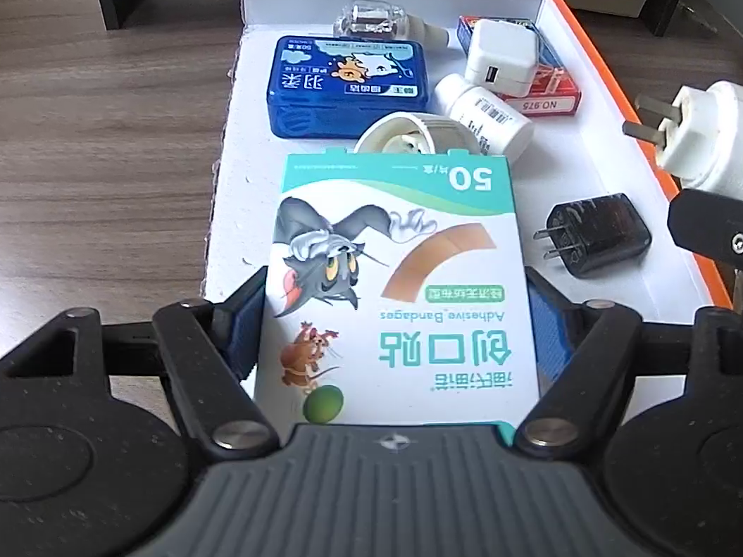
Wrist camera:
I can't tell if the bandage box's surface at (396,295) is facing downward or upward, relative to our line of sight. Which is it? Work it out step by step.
Normal (right, down, forward): x=-0.03, y=-0.42, z=-0.91
Result: Upward

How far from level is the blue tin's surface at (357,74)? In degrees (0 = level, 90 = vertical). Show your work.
Normal (right, down, forward): x=0.07, y=-0.47, z=-0.88
Up: x=0.07, y=-0.50, z=-0.86
Result: 2°

